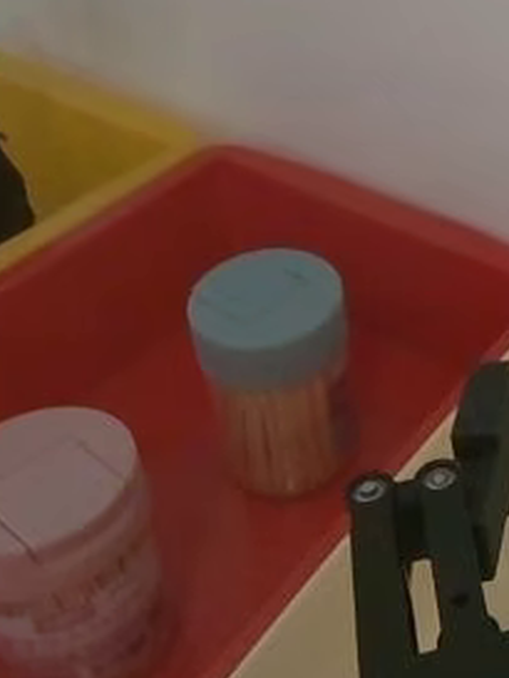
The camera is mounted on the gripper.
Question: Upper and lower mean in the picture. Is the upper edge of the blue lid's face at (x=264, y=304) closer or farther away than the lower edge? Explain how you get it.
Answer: Normal (right, down, forward): (-0.16, -0.69, -0.71)
Result: farther away

